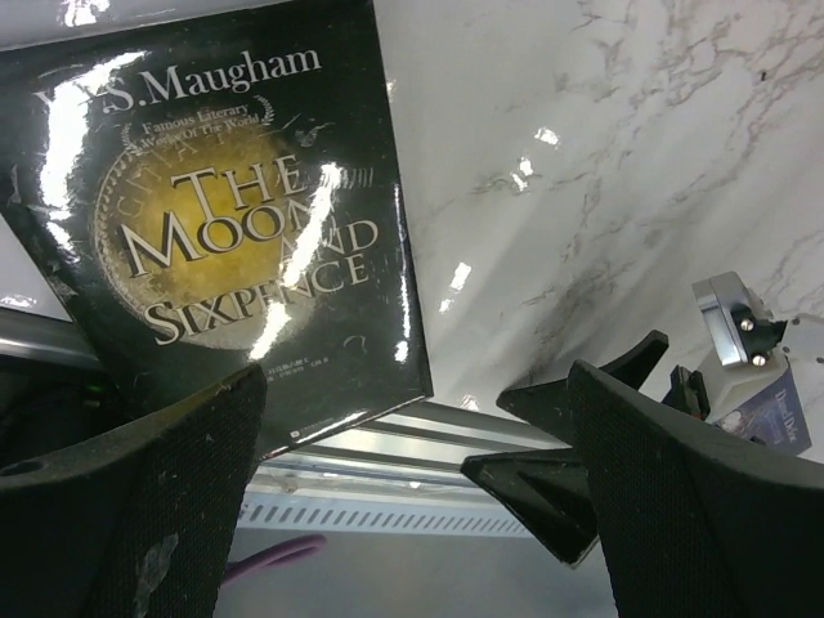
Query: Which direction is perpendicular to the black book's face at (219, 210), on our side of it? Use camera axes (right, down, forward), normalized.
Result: [0.34, 0.51, -0.79]
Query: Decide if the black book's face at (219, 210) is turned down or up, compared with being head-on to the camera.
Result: down
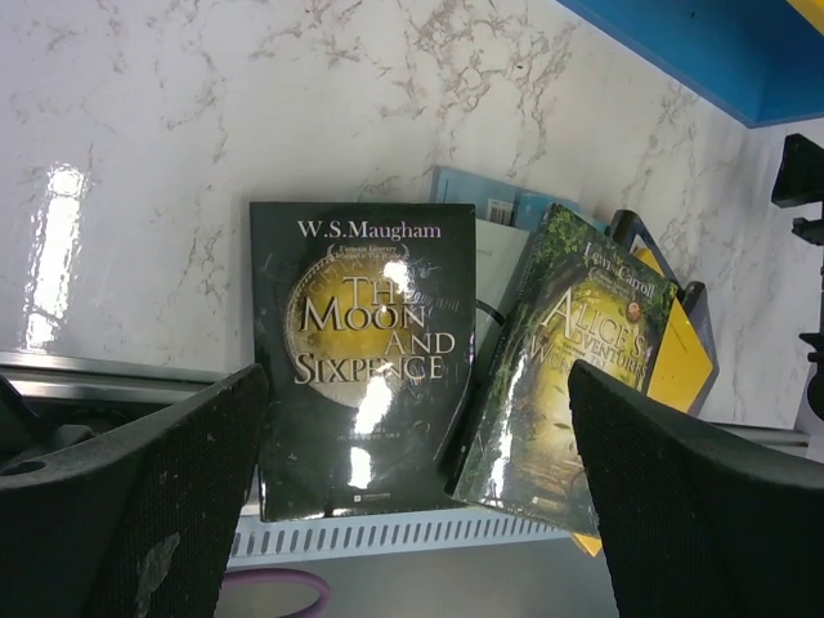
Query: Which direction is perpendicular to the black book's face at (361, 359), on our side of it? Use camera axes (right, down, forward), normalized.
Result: [0.16, 0.06, -0.98]
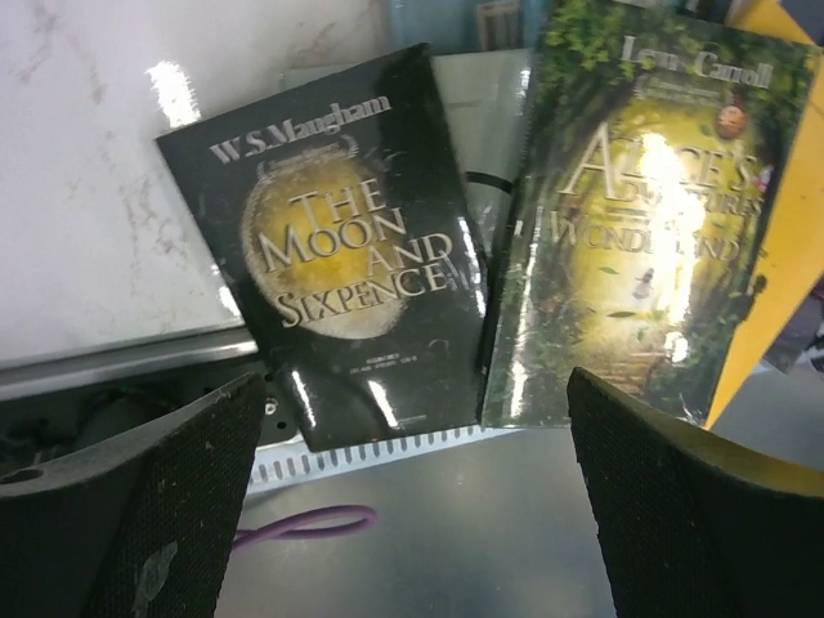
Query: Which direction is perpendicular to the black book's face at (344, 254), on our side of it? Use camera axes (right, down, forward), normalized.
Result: [-0.09, 0.42, -0.90]
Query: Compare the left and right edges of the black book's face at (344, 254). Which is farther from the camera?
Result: the left edge
